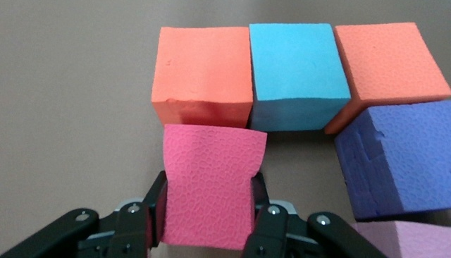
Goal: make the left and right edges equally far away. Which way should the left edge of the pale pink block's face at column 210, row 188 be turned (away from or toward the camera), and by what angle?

0°

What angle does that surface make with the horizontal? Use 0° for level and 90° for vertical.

7°

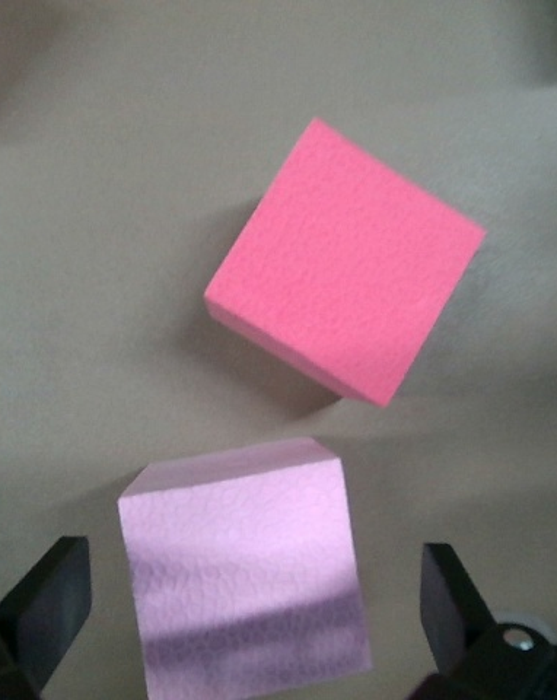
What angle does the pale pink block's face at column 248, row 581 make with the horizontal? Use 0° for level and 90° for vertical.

1°

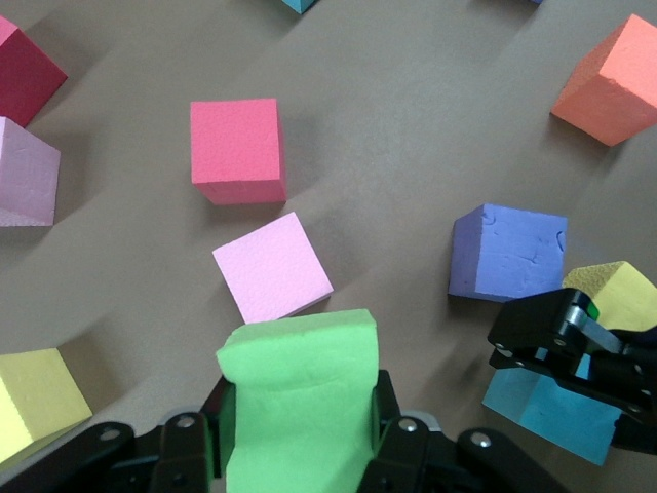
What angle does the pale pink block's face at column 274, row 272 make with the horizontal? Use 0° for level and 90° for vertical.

0°

